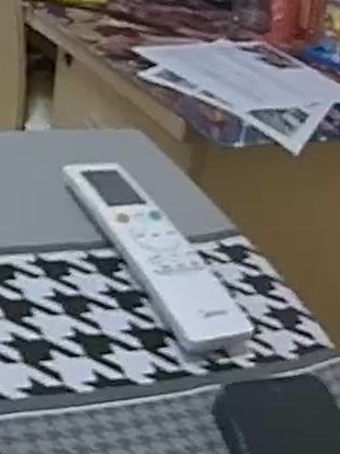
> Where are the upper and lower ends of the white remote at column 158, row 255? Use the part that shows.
column 77, row 153 and column 231, row 362
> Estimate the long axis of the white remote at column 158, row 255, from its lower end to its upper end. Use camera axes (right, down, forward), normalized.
(-0.49, -0.54, 0.69)
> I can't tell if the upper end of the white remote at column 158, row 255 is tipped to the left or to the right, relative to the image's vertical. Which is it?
to the left
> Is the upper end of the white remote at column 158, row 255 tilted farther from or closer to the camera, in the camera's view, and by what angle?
44° farther from the camera
